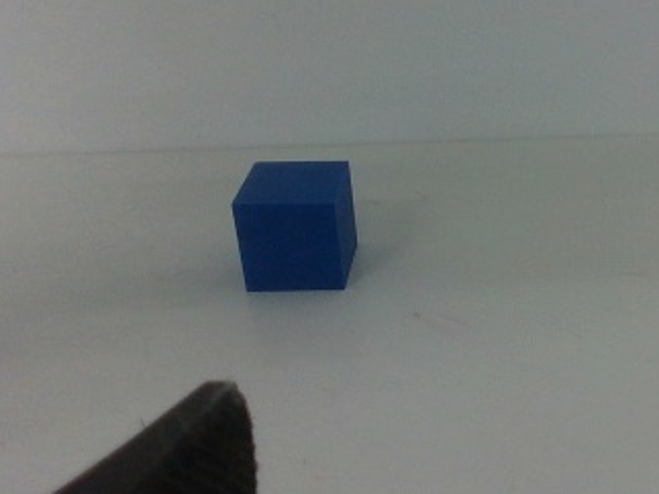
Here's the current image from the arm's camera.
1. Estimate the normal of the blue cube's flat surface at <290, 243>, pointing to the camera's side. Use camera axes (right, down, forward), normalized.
[-0.16, 0.51, -0.84]
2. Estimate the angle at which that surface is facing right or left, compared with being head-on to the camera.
Left by 13°
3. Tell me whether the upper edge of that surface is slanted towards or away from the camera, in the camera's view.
Towards the camera
